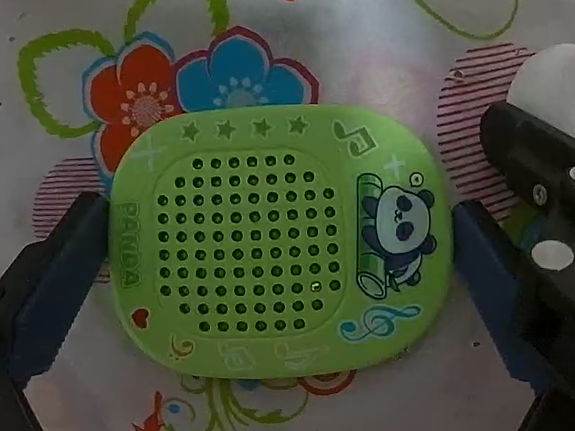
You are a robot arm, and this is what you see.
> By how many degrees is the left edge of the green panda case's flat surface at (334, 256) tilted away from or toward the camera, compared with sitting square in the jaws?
away from the camera by 2 degrees
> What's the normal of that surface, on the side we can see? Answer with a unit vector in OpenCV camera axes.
(0.01, -0.05, -1.00)
